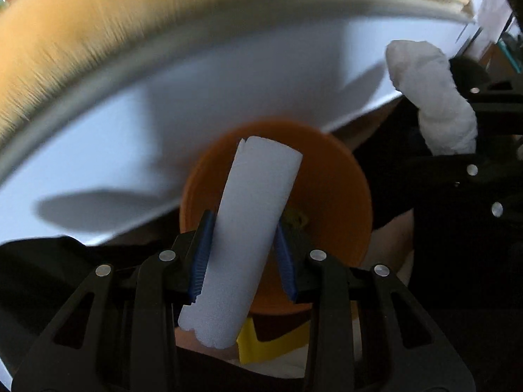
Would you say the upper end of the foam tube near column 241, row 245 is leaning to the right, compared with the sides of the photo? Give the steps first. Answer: Ends: upper column 273, row 140; lower column 206, row 346
Result: yes
